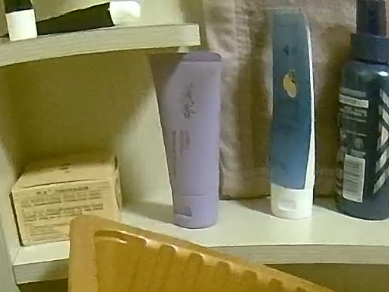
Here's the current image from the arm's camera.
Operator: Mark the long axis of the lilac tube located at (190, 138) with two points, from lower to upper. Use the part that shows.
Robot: (195, 229) and (184, 49)
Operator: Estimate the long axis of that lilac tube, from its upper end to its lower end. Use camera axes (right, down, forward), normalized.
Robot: (0.04, 0.99, 0.15)
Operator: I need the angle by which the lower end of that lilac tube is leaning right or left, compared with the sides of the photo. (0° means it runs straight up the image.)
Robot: Right by 4 deg
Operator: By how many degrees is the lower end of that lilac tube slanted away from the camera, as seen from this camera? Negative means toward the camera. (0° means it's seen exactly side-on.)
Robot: 8
